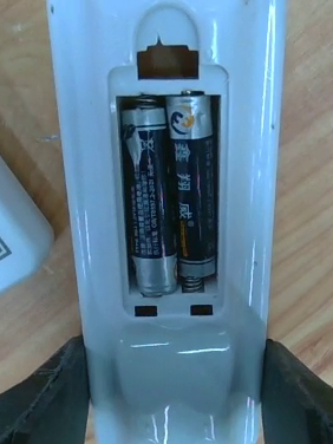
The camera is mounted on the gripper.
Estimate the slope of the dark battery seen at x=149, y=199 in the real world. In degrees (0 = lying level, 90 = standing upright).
2 degrees
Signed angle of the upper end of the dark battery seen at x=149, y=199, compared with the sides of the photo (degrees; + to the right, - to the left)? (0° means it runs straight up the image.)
-4
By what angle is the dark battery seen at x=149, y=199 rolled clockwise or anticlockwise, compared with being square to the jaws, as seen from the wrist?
4 degrees anticlockwise
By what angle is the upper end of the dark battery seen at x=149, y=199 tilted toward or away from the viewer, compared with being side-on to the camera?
12 degrees toward
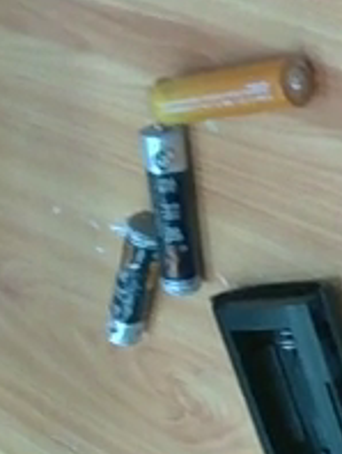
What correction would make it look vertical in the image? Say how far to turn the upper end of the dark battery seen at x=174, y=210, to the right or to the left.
Turn it 8 degrees right
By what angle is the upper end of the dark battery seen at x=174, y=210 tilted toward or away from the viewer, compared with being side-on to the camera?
22 degrees toward
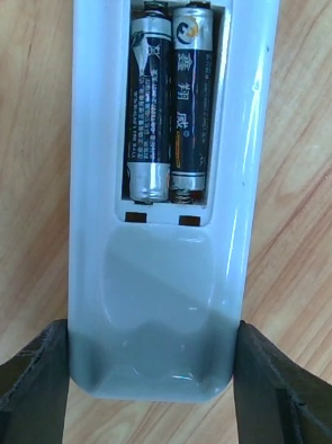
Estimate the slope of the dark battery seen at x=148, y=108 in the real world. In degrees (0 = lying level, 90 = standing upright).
3 degrees
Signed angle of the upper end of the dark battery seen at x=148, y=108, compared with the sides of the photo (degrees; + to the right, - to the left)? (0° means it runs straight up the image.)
1
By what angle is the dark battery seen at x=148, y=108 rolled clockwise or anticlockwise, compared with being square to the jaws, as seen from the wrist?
0 degrees
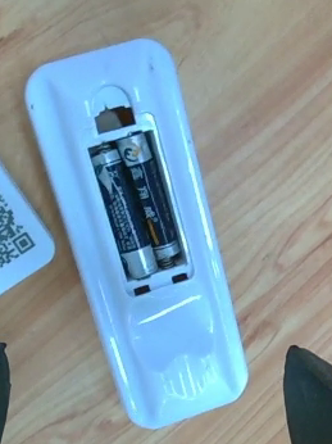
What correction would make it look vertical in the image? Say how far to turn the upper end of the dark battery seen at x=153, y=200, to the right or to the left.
Turn it 17 degrees right
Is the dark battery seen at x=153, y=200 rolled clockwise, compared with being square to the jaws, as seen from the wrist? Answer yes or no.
No
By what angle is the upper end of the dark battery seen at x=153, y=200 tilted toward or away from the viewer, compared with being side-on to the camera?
9 degrees toward
